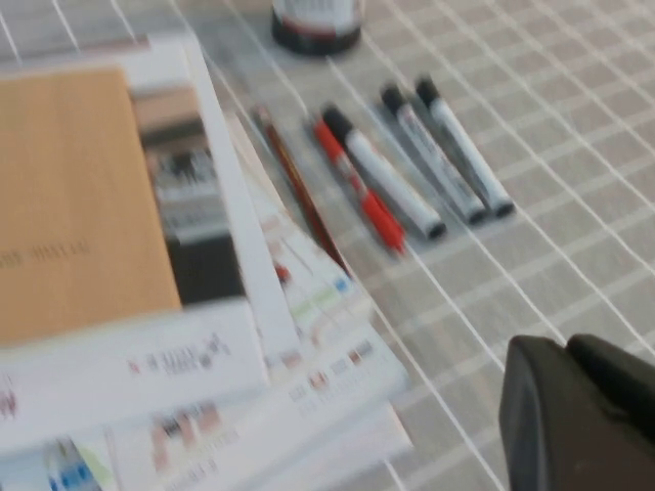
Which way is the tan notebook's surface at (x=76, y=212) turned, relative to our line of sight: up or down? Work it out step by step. Normal (right, down, forward): (0.15, -0.58, -0.80)
Result: Up.
